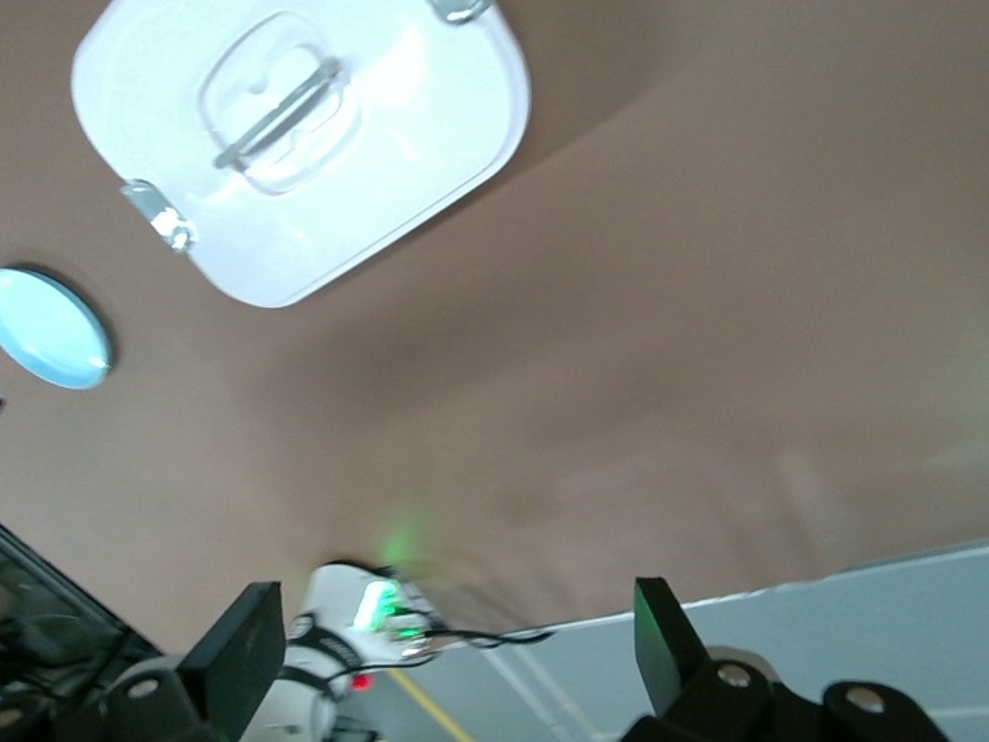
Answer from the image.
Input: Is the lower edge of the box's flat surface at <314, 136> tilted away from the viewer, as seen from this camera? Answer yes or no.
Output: Yes.
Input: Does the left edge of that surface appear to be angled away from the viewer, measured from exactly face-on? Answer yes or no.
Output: Yes.
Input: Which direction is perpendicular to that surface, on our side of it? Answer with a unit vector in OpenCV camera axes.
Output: (-0.23, 0.53, -0.82)
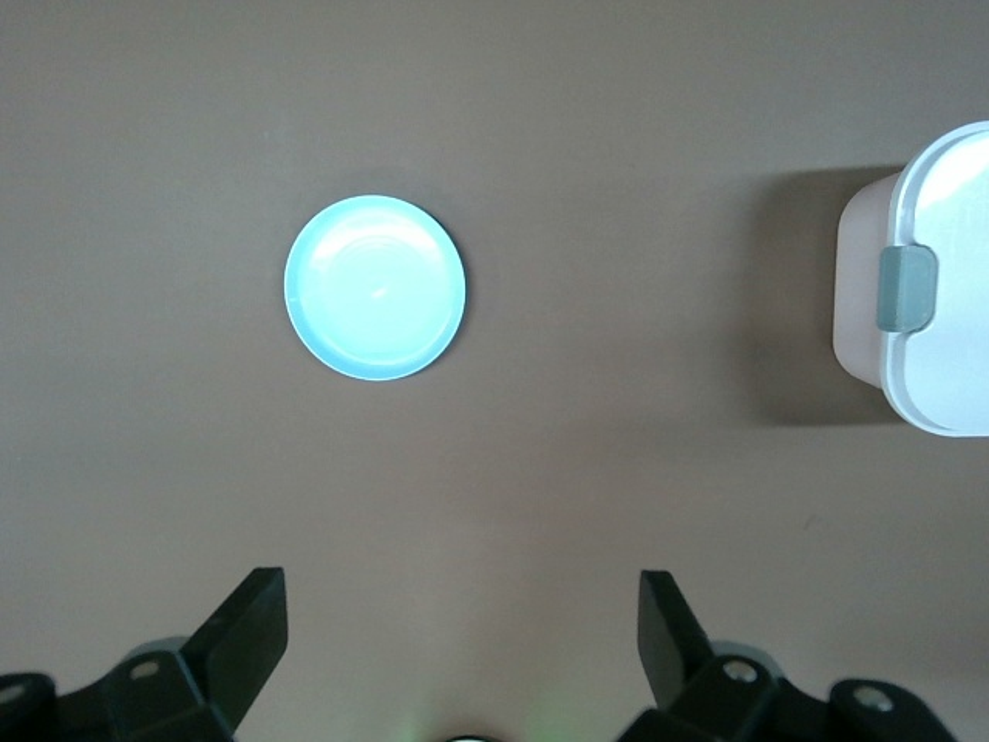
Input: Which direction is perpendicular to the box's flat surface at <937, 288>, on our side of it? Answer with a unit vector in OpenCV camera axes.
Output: (-0.08, 0.17, -0.98)
